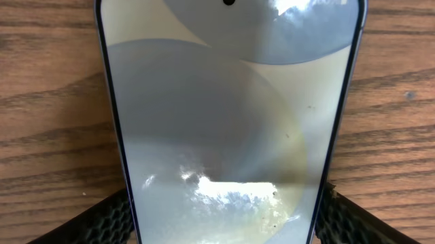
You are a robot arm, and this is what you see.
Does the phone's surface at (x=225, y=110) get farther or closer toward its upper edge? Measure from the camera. Closer.
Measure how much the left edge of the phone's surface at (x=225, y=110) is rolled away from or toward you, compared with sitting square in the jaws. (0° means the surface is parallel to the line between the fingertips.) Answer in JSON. {"direction": "none", "degrees": 0}
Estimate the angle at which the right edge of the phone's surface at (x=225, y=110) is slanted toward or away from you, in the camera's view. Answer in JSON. {"direction": "away", "degrees": 2}
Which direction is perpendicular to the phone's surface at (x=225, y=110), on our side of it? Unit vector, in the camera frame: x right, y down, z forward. [0.00, 0.38, -0.93]
